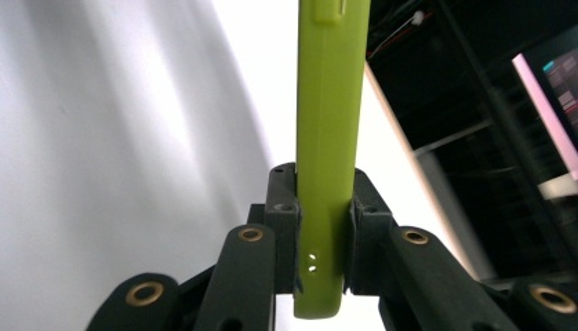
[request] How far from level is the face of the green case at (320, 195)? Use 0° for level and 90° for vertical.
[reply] 61°.
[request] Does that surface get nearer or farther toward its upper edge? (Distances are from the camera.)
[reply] Nearer.
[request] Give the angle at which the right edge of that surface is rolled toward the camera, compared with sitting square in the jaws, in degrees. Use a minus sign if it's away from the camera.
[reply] 1
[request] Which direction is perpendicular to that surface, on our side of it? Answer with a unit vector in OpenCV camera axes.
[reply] (0.00, 0.27, -0.96)
